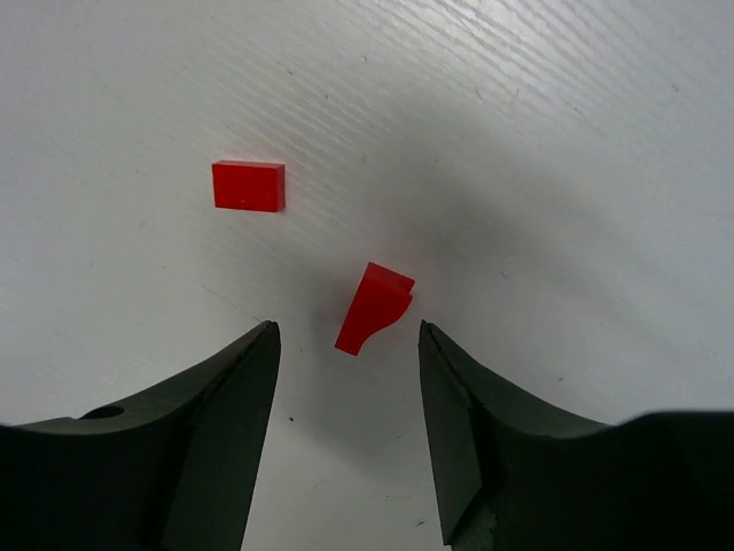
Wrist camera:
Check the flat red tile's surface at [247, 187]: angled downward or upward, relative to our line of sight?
down

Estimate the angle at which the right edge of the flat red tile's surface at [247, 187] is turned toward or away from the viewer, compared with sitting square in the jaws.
toward by 6 degrees

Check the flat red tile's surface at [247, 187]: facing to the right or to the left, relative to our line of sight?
left

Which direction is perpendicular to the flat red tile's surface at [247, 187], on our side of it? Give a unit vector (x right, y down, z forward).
(-0.11, 0.39, -0.92)

